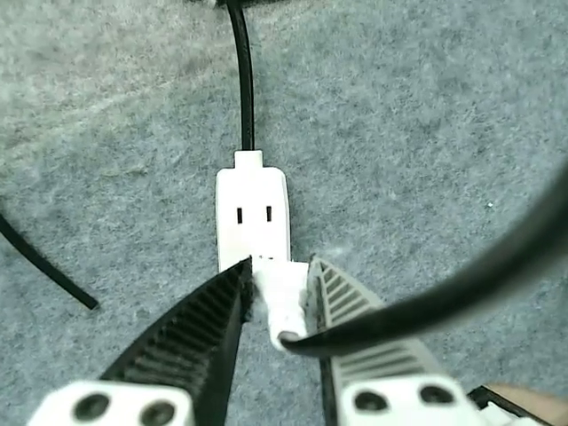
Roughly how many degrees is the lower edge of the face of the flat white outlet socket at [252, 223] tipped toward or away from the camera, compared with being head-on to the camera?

Away by 9°

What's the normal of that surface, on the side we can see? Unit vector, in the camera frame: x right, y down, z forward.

x=0.14, y=0.13, z=-0.98

